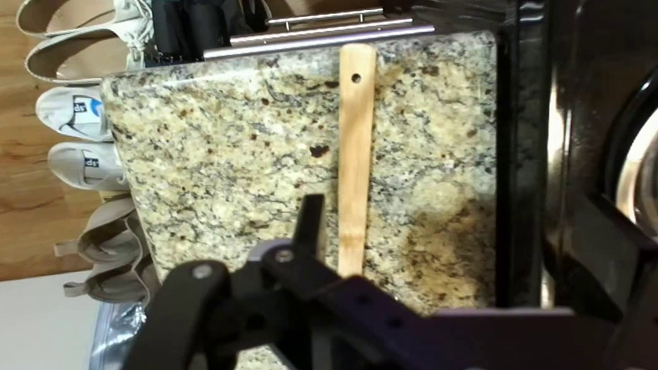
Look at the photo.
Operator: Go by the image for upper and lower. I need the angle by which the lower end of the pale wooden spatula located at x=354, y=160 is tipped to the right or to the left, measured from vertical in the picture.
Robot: 2 degrees left
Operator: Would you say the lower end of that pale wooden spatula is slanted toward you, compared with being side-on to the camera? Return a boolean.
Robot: false
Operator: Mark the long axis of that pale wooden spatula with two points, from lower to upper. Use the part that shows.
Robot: x=350, y=276 and x=358, y=44
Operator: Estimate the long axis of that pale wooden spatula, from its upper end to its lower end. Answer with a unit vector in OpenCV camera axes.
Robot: [-0.01, 0.90, 0.43]
